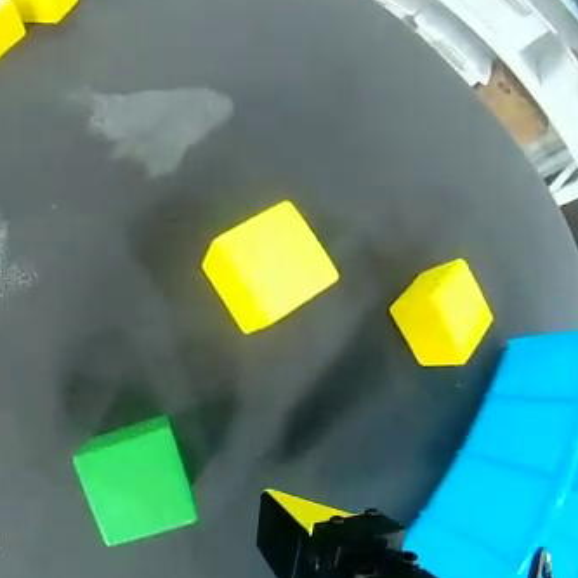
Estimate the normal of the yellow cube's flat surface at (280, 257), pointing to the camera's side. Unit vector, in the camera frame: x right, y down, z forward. [0.34, -0.19, -0.92]
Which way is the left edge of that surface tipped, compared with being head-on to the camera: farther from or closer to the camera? Closer
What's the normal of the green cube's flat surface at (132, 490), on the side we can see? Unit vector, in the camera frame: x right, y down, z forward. [0.33, -0.19, -0.92]
